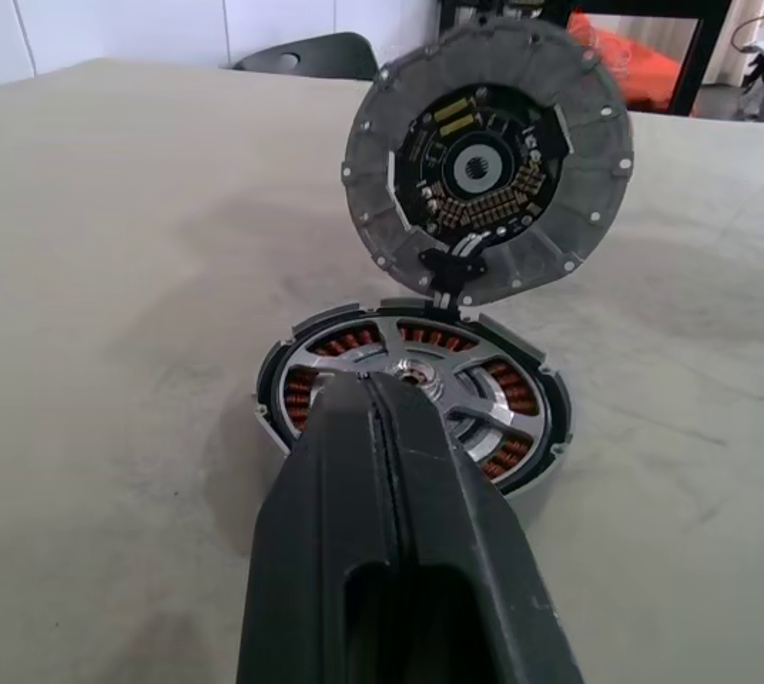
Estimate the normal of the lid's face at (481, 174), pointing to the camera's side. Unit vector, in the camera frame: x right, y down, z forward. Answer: x=-0.23, y=0.28, z=-0.93
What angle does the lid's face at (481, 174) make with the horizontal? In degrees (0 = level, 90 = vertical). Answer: 71°.
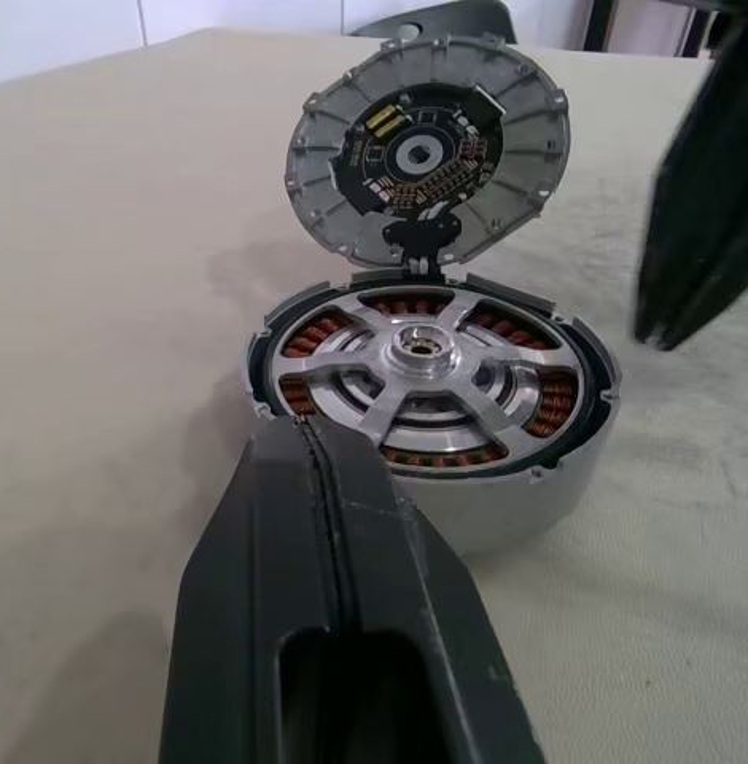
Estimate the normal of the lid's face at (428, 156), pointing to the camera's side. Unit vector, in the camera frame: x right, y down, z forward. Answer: x=-0.12, y=0.47, z=-0.87
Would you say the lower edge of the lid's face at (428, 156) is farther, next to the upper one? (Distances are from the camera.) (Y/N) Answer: Y
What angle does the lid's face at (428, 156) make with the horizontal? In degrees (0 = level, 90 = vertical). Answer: 81°.
